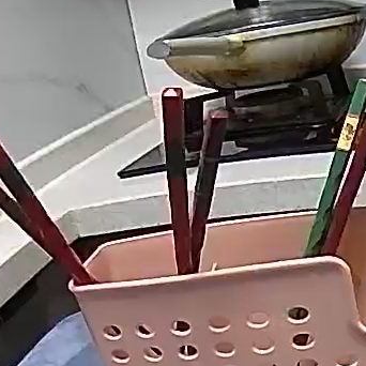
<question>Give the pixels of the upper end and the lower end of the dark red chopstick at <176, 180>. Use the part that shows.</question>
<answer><171, 86> and <184, 274></answer>
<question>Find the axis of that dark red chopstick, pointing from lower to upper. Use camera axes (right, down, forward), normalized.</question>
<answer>(-0.07, -0.78, -0.63)</answer>
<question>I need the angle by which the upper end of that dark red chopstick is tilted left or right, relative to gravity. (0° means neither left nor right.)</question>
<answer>8° right.</answer>
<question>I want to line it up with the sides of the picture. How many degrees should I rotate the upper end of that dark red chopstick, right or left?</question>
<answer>Turn it 4° right.</answer>
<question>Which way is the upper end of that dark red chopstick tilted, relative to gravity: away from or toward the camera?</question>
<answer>Toward.</answer>
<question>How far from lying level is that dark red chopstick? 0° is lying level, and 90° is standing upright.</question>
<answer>65°.</answer>
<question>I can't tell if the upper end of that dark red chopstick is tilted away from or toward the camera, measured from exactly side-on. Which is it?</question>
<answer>Toward.</answer>
